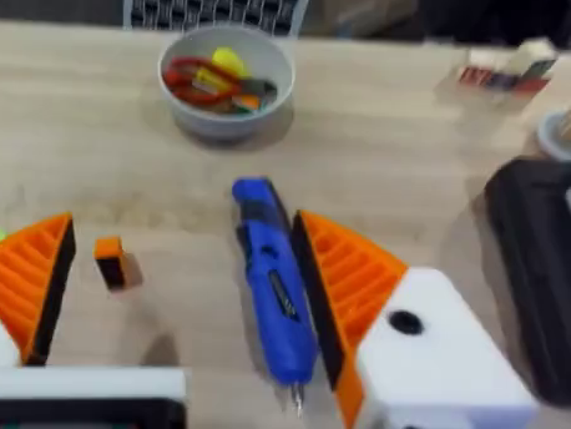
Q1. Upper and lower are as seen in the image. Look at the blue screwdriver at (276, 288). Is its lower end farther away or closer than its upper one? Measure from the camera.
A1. Closer.

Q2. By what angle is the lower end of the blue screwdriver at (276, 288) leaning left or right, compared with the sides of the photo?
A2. Right by 12°.

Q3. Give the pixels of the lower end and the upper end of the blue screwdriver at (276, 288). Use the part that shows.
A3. (303, 414) and (253, 176)

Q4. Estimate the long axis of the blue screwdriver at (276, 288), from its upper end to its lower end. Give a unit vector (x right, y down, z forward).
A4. (0.20, 0.86, -0.46)

